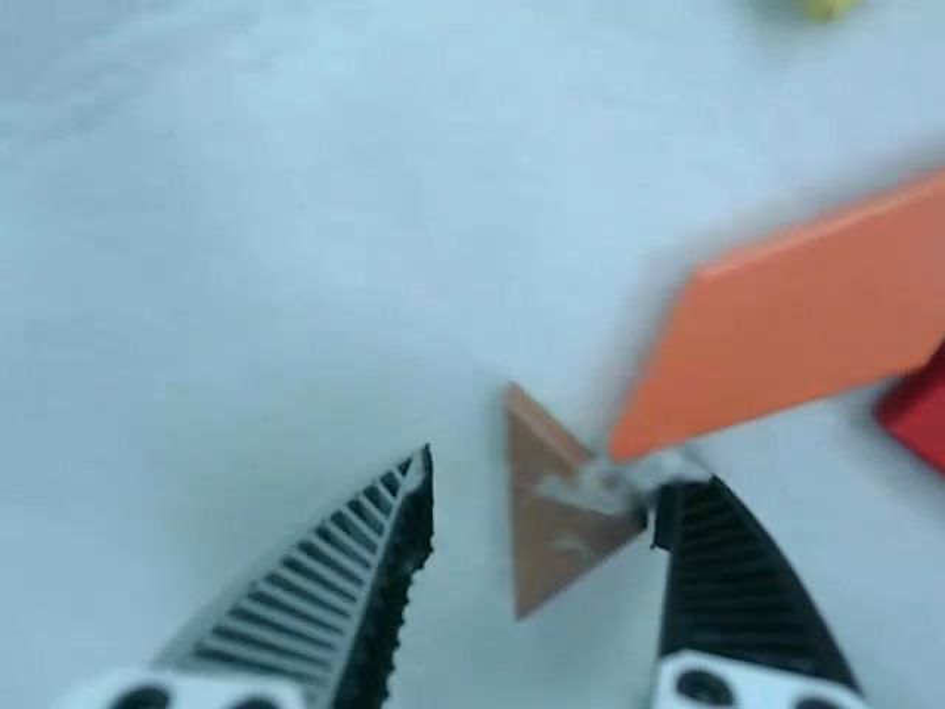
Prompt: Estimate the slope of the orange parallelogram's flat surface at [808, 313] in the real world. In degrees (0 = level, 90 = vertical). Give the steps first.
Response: Normal (right, down, forward): (-0.25, 0.28, -0.93)
Up: (-0.21, 0.33, -0.92)
Result: 4 degrees

